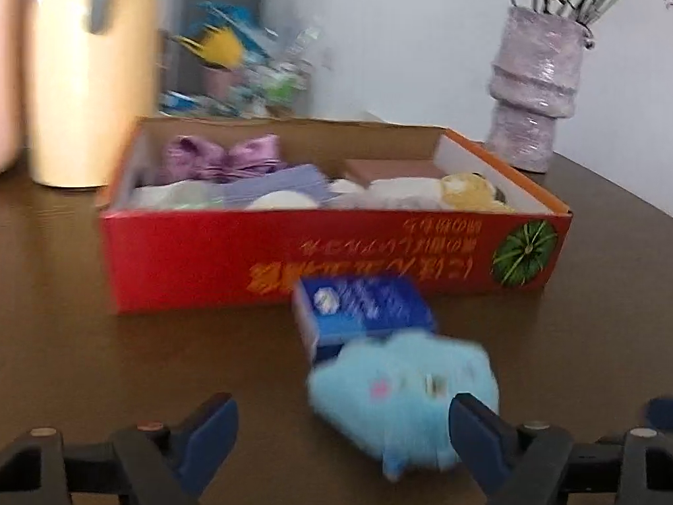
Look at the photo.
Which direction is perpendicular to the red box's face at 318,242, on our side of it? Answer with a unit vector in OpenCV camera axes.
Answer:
(0.26, 0.54, -0.80)
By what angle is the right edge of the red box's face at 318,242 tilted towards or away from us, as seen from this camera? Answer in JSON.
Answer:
{"direction": "away", "degrees": 16}
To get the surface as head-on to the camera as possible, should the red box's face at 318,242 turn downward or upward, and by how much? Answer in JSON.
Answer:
{"turn": "up", "degrees": 32}
